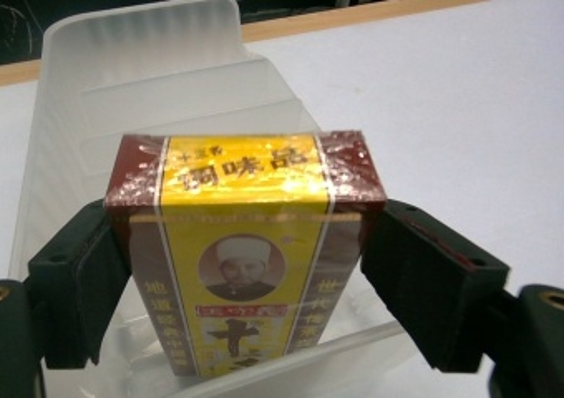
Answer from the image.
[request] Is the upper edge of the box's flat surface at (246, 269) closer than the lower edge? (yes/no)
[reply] Yes.
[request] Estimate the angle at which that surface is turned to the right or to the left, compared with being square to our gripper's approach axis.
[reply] 1° to the right.
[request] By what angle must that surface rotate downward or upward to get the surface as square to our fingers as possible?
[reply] Turn it 26° upward.
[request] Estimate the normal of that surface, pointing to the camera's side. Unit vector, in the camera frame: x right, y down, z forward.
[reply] (0.15, 0.68, -0.71)
